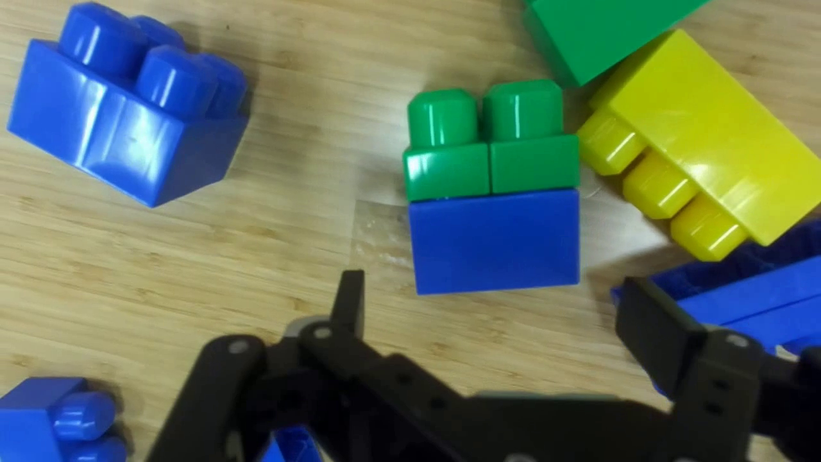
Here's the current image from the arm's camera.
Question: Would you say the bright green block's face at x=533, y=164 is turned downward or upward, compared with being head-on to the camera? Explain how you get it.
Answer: Normal (right, down, forward): x=-0.09, y=0.29, z=-0.95
Result: down

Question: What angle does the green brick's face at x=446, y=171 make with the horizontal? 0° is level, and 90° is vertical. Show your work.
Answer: Normal (right, down, forward): x=-0.10, y=0.30, z=-0.95
Up: x=-0.07, y=0.30, z=-0.95
Result: 2 degrees

